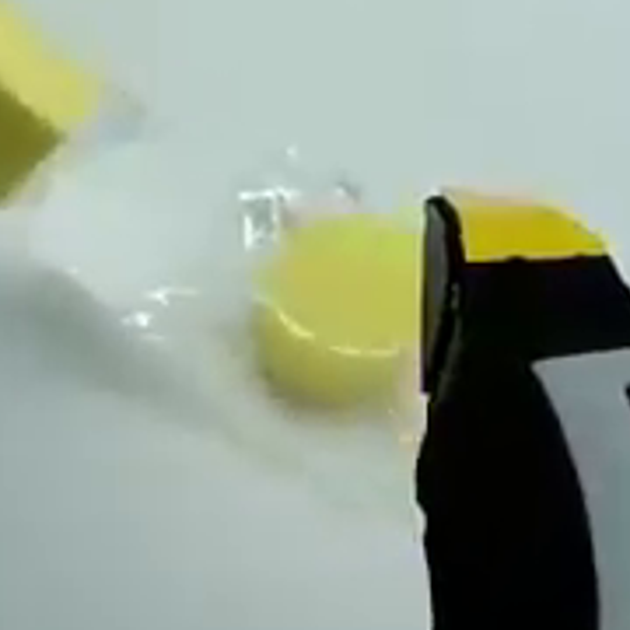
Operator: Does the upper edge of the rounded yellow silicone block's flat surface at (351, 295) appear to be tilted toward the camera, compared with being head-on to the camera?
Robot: nope
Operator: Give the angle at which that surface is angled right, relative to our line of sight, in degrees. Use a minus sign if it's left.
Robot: 2
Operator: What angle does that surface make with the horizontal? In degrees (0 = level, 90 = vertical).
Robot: 2 degrees
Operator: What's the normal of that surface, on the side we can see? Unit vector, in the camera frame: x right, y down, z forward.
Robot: (0.00, -0.47, -0.88)
